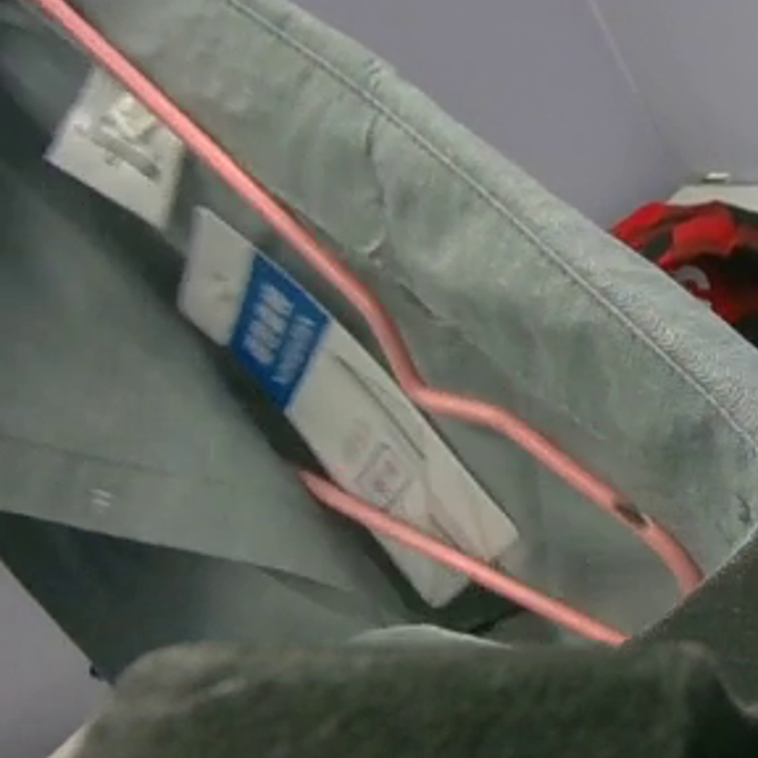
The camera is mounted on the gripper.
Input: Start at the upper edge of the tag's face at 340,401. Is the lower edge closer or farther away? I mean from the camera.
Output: farther away
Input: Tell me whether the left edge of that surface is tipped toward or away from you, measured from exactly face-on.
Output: away
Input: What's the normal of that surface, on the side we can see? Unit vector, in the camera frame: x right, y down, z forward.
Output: (-0.71, 0.38, -0.60)
